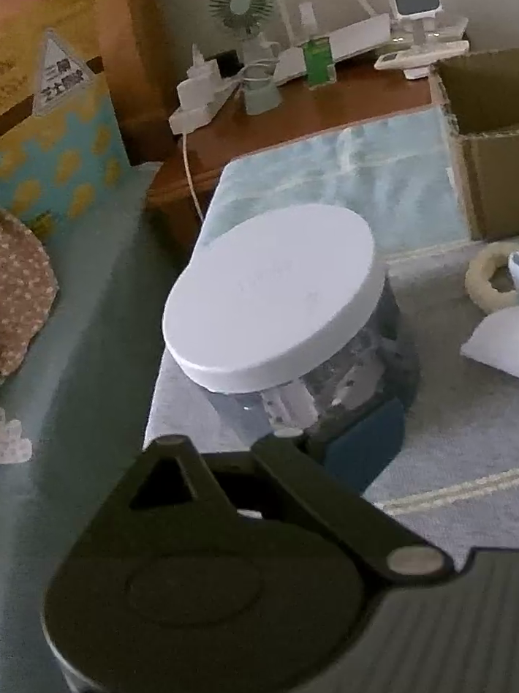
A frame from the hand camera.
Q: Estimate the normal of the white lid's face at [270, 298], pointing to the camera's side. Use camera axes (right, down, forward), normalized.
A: (-0.41, -0.65, -0.63)
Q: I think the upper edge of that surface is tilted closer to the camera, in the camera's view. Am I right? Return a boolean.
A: False
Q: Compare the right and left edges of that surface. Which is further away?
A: Left
